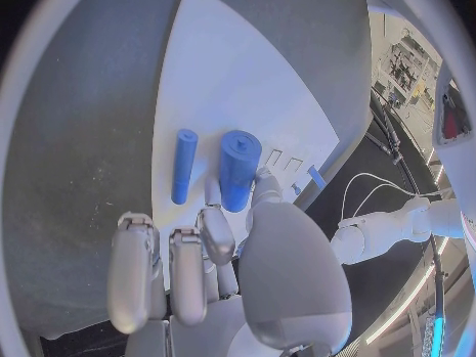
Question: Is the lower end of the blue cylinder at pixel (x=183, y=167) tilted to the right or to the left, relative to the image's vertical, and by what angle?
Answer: Left by 7°.

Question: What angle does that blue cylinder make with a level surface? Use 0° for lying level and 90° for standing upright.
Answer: 1°.

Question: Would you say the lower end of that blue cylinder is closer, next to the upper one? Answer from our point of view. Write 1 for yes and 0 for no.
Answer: 0

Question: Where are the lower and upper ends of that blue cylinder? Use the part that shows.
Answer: (x=179, y=204) and (x=188, y=129)

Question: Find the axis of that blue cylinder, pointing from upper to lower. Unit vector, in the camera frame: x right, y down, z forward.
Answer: x=-0.38, y=0.75, z=0.54

